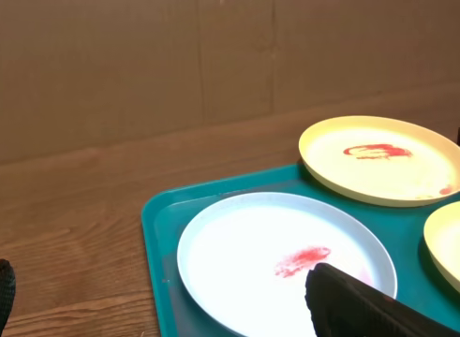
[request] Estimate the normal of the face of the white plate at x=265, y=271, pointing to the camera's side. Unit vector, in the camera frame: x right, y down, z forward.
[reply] x=-0.03, y=-0.86, z=-0.52
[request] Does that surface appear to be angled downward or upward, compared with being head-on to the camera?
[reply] Up.
